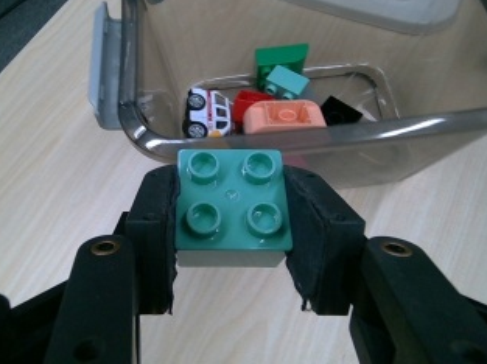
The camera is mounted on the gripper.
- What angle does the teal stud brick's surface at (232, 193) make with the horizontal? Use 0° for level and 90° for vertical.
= 13°
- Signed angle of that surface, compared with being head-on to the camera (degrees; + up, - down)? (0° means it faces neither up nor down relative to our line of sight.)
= 30
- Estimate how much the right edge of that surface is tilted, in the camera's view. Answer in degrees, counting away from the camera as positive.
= 6
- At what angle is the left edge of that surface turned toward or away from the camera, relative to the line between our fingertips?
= 1° toward the camera
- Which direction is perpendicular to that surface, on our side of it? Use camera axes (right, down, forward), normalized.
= (0.12, -0.53, -0.84)
